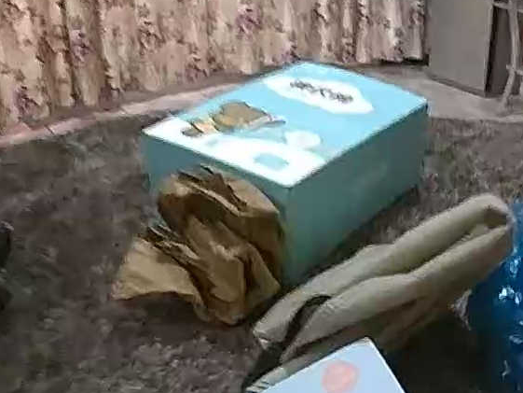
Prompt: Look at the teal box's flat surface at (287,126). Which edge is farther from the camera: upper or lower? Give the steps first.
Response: Normal (right, down, forward): (0.01, -0.84, -0.55)
Result: upper

